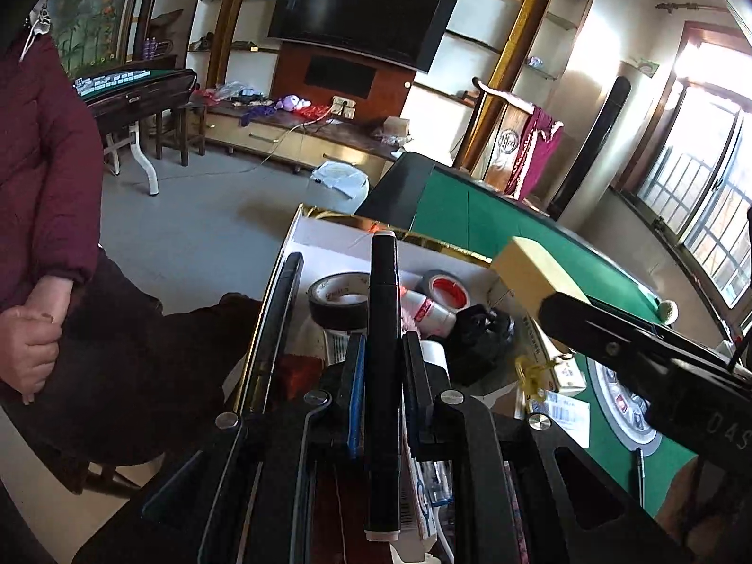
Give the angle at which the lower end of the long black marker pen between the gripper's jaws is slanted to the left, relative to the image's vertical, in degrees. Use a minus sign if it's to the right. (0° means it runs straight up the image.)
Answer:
0
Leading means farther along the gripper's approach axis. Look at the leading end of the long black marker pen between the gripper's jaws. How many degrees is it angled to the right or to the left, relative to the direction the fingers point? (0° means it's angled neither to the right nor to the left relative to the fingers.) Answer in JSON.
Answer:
{"direction": "right", "degrees": 1}
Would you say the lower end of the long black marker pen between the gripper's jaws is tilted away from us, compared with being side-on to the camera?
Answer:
no
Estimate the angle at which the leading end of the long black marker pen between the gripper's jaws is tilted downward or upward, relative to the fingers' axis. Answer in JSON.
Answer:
{"direction": "up", "degrees": 36}
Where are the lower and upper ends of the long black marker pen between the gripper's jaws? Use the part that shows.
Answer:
x=382, y=539 and x=384, y=232
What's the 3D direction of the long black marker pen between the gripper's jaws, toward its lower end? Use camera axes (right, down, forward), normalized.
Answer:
x=-0.02, y=0.81, z=-0.59
